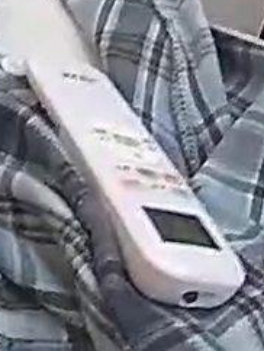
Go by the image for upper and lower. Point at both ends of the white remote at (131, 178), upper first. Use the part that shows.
(47, 48) and (209, 311)

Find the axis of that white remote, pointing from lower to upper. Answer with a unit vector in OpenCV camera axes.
(-0.36, -0.55, 0.75)

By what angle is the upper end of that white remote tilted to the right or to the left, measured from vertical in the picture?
left by 32 deg

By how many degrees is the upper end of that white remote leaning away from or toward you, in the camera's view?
away by 50 deg

